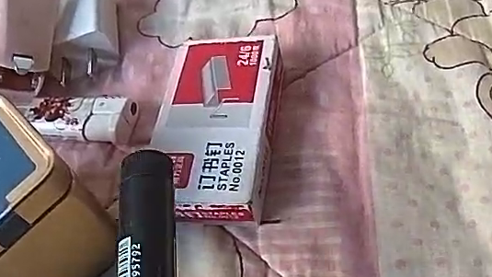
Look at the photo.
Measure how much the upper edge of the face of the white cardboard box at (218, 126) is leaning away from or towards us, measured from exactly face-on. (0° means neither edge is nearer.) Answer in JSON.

{"direction": "away", "degrees": 38}

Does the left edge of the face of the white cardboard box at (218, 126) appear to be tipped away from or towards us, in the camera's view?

Away

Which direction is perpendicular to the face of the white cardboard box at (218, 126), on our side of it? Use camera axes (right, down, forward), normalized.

x=-0.20, y=-0.58, z=-0.79

